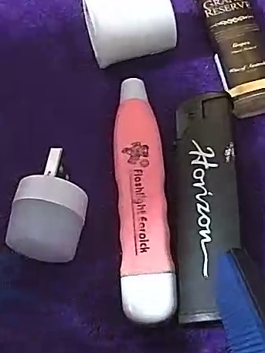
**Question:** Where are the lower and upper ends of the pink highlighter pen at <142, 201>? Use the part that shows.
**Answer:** <152, 324> and <131, 78>

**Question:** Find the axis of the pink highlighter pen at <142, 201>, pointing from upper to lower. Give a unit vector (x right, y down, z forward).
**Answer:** (0.07, 0.88, -0.48)

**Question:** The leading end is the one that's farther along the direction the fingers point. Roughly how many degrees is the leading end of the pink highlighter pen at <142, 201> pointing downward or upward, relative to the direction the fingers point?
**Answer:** 42° up

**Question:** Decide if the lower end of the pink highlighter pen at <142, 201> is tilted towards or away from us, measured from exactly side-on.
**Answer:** Towards

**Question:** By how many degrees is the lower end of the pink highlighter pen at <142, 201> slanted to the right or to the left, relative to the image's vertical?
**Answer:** 5° right

